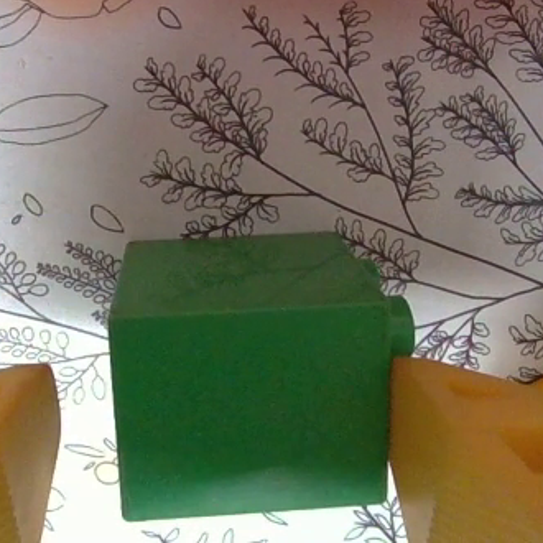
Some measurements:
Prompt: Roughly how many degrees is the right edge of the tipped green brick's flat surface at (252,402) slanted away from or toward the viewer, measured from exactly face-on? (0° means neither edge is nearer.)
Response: away from the viewer by 7°

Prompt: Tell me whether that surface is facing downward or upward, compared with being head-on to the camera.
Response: downward

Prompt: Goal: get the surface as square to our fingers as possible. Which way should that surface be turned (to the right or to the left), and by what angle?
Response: turn it to the left by 3°

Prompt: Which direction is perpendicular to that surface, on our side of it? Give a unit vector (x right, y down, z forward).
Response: (0.13, 0.32, -0.94)

